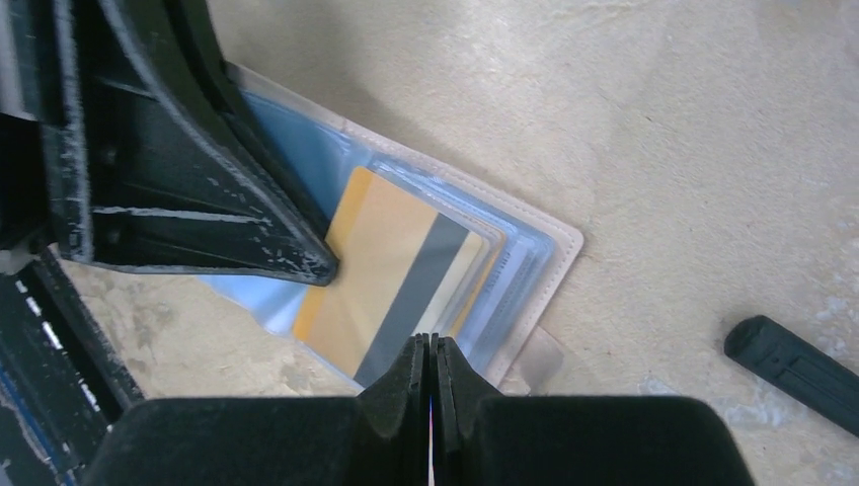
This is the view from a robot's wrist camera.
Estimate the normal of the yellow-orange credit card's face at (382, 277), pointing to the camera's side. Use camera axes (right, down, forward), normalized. [-0.29, 0.23, -0.93]
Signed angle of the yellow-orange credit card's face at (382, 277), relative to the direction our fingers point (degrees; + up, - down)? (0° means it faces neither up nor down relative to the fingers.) 28
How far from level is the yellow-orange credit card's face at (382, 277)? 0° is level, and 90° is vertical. 4 deg
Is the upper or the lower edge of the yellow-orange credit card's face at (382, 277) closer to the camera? upper
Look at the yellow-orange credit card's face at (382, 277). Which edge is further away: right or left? left
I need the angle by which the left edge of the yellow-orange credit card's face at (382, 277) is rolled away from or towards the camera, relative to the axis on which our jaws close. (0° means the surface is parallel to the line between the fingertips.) away by 17 deg
